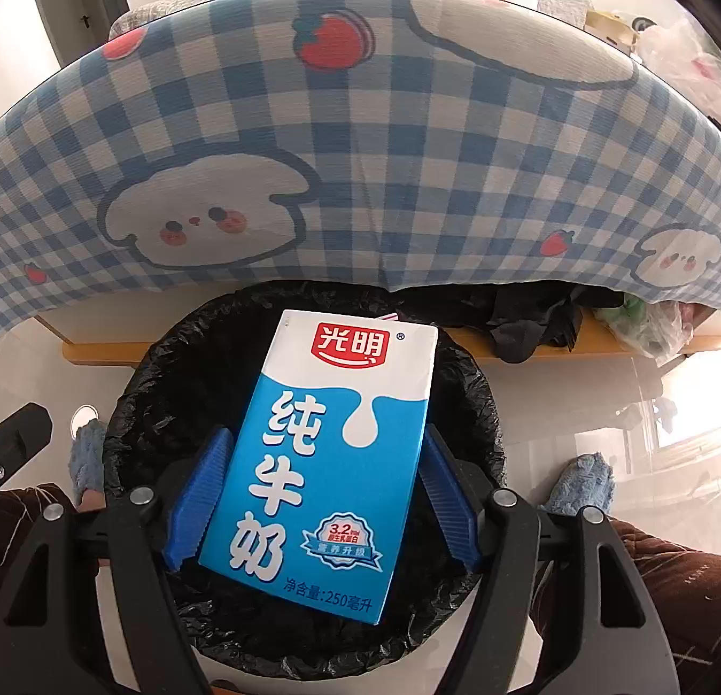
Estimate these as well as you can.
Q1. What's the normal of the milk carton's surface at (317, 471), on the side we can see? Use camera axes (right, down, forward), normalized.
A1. (-0.05, -0.53, -0.84)

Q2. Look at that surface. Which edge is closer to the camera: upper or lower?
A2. lower

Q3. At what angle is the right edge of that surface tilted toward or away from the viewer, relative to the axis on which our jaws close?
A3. toward by 8 deg

